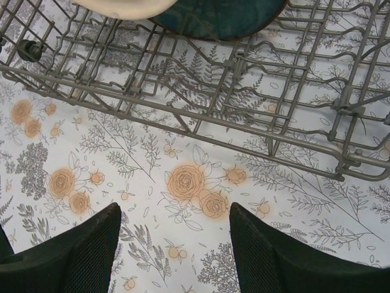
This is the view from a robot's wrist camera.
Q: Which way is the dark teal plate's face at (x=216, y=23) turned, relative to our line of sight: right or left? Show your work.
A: Normal (right, down, forward): [-0.36, 0.90, -0.25]
Result: left
